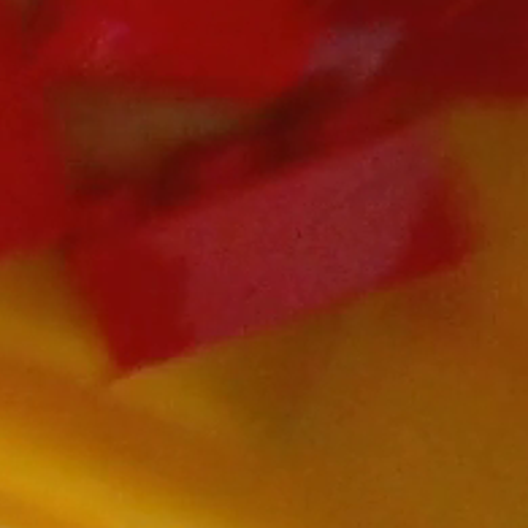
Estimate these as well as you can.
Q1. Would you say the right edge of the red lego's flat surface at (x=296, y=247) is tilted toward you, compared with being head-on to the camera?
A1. no

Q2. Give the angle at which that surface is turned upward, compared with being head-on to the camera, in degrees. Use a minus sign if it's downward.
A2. -11

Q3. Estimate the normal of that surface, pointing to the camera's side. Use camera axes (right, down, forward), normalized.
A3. (0.25, 0.20, -0.95)

